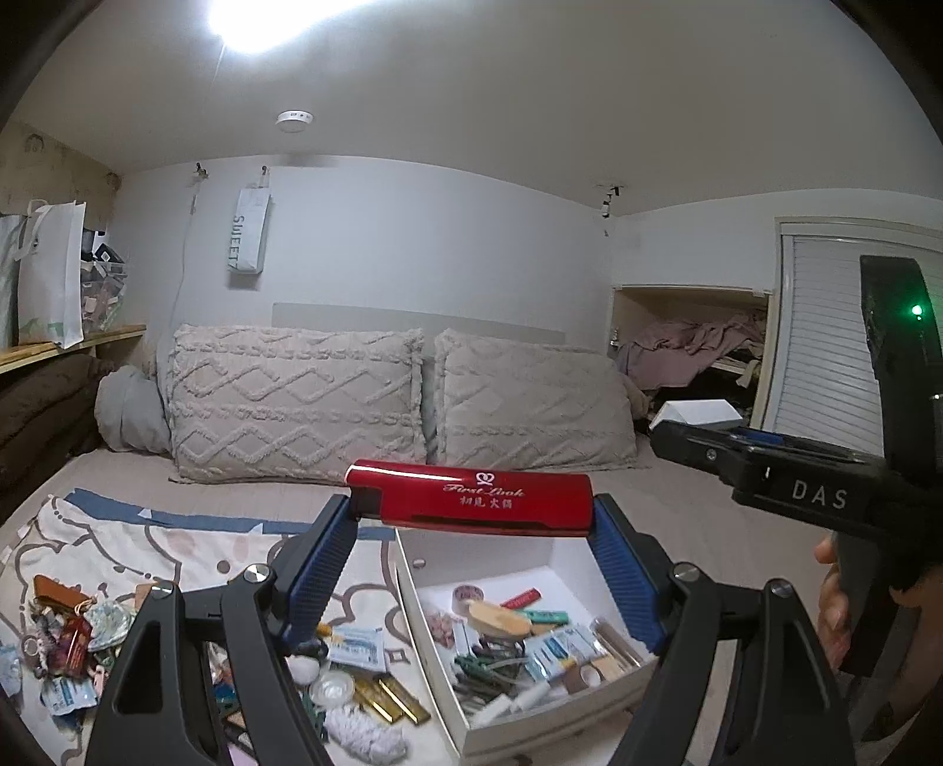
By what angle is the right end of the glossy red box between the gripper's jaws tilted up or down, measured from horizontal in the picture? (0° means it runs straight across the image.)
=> 7 degrees down
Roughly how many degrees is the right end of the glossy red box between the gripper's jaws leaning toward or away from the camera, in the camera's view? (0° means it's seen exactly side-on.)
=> 2 degrees toward
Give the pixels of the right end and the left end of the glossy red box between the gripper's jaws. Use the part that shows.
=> (594,513) and (344,484)
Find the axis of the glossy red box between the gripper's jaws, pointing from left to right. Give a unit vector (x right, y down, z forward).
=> x=0.99, y=0.10, z=-0.06
